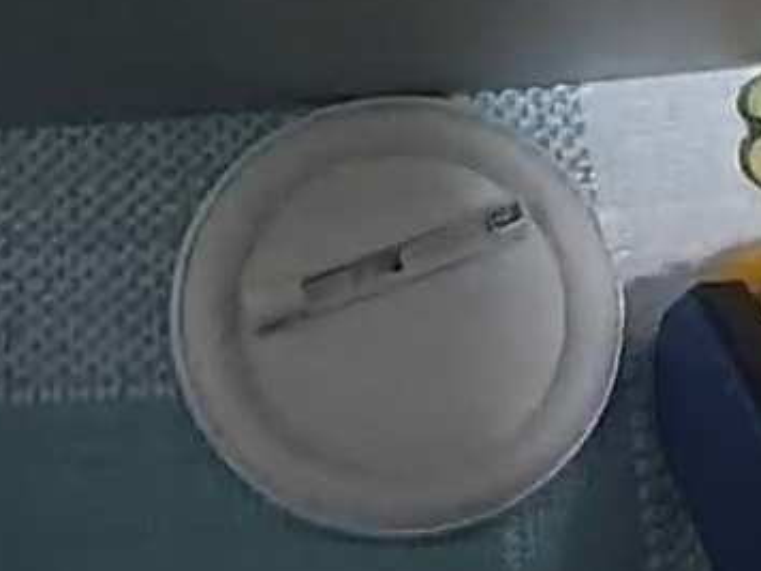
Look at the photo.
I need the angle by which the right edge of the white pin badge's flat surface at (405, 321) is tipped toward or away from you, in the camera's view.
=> Away by 9 deg.
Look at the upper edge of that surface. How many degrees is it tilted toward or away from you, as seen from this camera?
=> Away by 10 deg.
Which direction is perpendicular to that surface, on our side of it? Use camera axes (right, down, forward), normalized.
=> x=0.14, y=-0.20, z=-0.97
